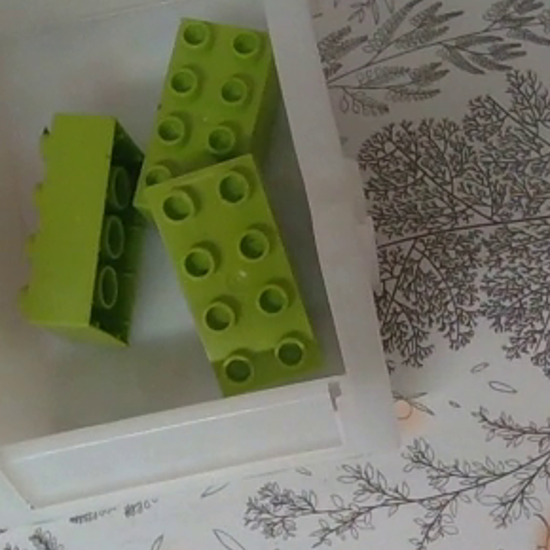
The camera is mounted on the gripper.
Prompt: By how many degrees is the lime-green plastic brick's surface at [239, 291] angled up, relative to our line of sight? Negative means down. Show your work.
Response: Normal (right, down, forward): [-0.07, 0.09, -0.99]
Result: -6

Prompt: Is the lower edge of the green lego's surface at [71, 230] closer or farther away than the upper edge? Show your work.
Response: Normal (right, down, forward): [-0.19, -0.29, -0.94]
Result: closer

